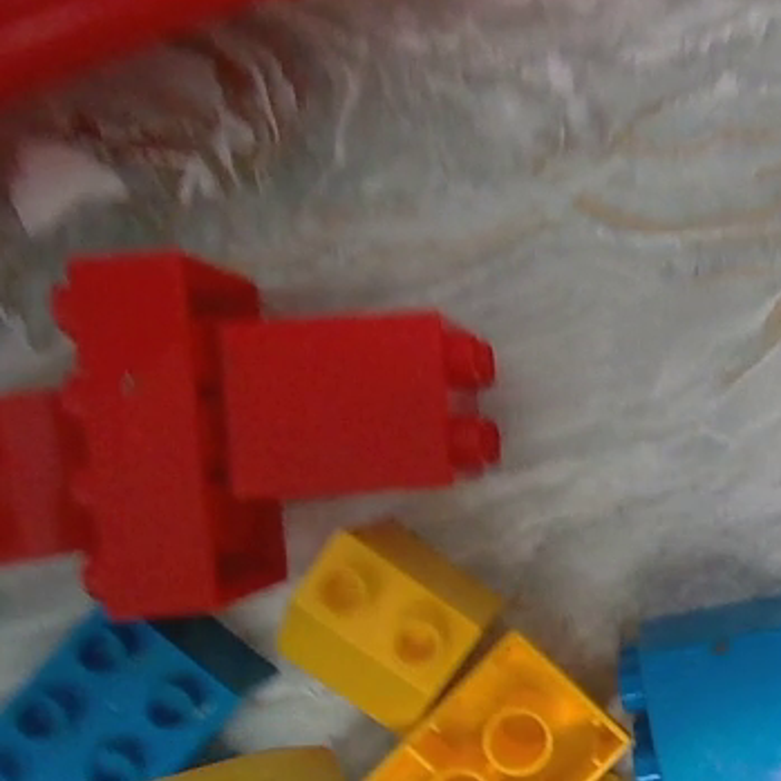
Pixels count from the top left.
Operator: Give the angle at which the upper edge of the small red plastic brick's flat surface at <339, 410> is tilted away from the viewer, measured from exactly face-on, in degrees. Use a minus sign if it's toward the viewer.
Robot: 3
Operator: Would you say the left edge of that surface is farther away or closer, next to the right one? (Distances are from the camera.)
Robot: Farther away.
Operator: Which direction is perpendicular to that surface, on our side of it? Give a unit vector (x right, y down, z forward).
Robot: x=-0.29, y=-0.07, z=-0.96
